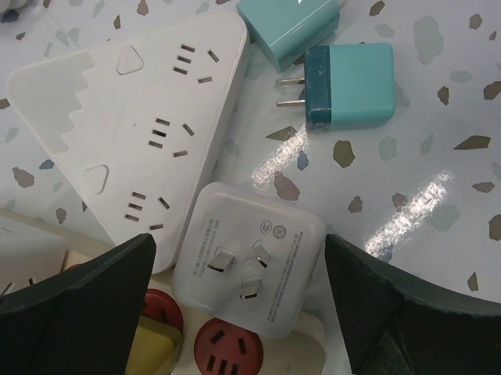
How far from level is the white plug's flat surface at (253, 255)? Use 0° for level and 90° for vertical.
3 degrees
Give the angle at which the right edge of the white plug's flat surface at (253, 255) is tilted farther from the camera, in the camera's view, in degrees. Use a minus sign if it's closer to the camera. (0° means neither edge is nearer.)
-8
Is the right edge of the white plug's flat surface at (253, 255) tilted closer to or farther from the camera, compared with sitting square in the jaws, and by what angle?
Closer by 8 degrees
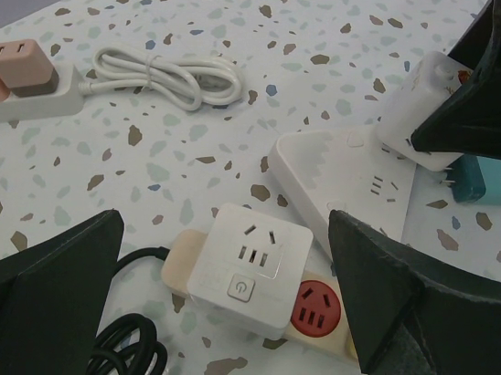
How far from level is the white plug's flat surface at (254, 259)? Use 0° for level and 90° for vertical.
1 degree
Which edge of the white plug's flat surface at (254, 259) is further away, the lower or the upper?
Upper
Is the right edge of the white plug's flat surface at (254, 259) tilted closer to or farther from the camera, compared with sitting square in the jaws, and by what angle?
Closer by 3 degrees
